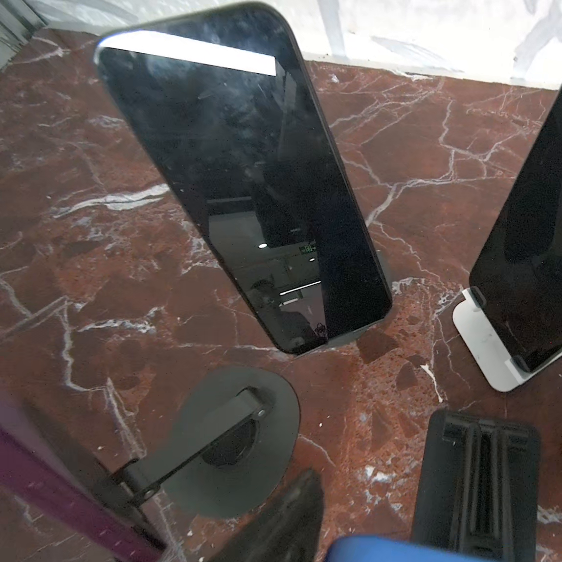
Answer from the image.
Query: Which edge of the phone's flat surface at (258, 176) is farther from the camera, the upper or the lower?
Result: Lower.
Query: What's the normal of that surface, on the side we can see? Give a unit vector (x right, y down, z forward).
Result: (-0.07, 0.42, -0.90)
